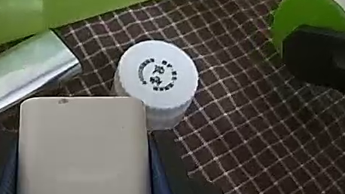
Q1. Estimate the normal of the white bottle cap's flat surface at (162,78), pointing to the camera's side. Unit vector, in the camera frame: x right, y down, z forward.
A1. [0.23, -0.51, -0.83]

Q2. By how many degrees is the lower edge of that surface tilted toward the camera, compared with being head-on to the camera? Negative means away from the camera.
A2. 34

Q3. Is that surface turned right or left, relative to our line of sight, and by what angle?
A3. Right by 14 degrees

